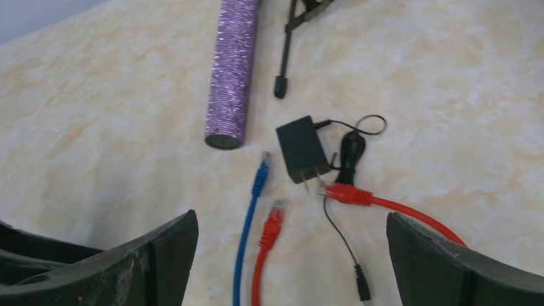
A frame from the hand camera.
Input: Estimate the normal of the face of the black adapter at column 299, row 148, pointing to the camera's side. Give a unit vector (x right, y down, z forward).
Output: x=-0.32, y=-0.42, z=-0.85
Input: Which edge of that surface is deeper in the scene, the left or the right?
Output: Left
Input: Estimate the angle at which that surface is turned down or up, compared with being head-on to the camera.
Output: 27 deg up
